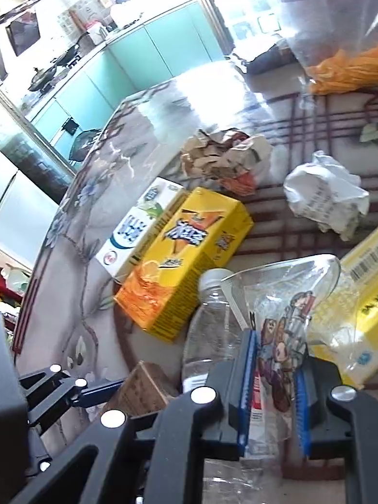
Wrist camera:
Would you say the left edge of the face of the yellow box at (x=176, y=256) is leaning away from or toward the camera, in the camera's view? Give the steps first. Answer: Normal (right, down, forward): x=-0.52, y=-0.48, z=-0.71
Result: Away from the camera
